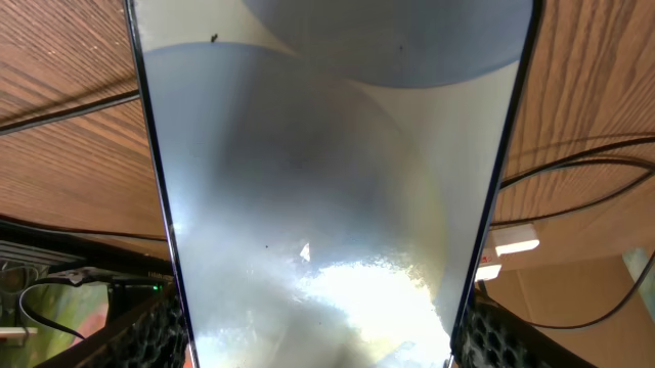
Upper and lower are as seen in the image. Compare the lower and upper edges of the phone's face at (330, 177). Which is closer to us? upper
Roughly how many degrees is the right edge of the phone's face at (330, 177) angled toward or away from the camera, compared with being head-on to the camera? toward by 2 degrees
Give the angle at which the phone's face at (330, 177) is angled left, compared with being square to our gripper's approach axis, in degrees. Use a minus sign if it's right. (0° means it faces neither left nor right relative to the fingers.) 2
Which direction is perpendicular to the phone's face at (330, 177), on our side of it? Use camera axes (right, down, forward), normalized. [-0.03, 0.37, -0.93]
